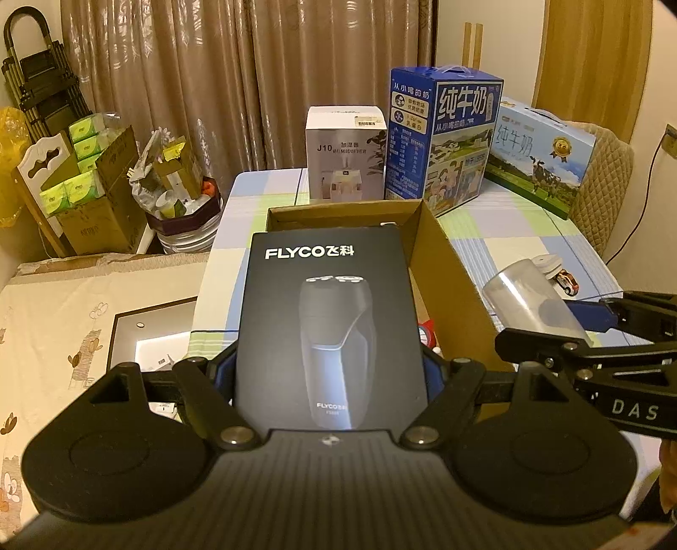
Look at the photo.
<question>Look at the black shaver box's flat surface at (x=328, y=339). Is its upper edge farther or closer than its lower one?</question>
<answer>Farther.</answer>
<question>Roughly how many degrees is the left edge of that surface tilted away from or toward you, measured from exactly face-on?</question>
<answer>Away by 2 degrees.</answer>
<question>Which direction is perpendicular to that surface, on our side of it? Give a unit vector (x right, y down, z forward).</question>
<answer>[0.00, -0.55, -0.84]</answer>
